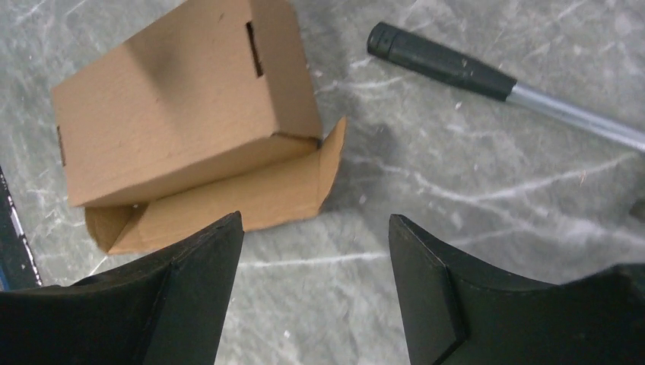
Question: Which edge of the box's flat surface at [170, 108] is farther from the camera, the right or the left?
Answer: The left edge.

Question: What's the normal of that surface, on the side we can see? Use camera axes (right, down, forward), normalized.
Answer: [-0.42, 0.02, -0.91]

